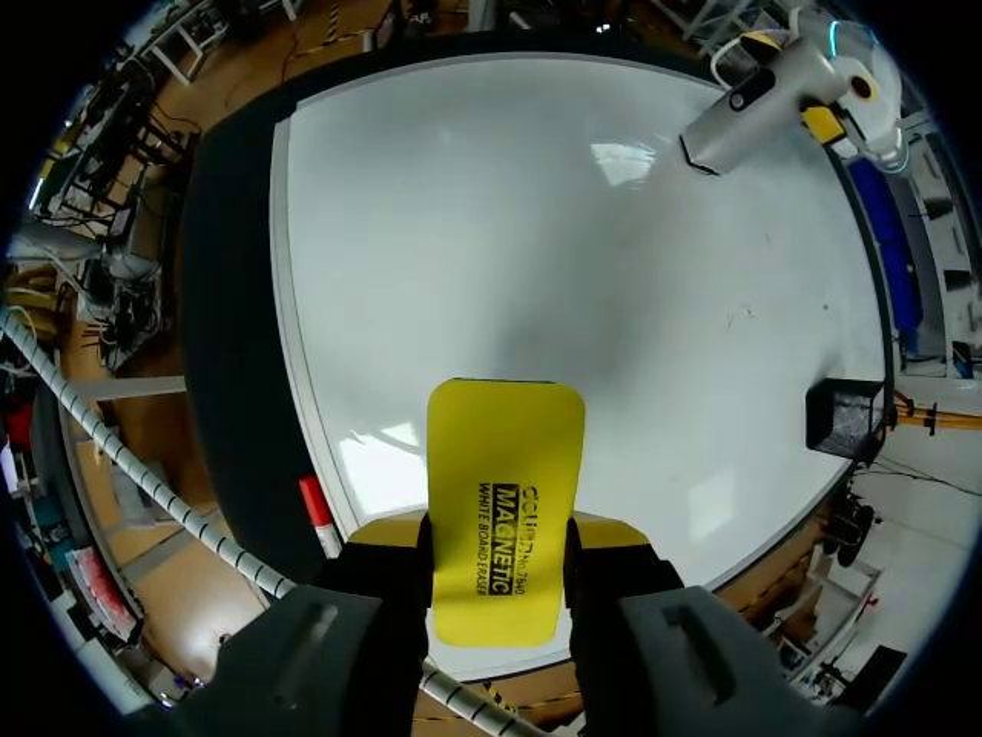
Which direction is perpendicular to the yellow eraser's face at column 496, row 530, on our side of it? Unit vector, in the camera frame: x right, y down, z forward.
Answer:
(0.03, -0.06, -1.00)
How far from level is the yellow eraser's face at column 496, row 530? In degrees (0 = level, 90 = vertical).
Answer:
4°
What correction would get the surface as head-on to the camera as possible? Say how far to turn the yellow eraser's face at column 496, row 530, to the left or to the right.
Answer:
turn it 3° left
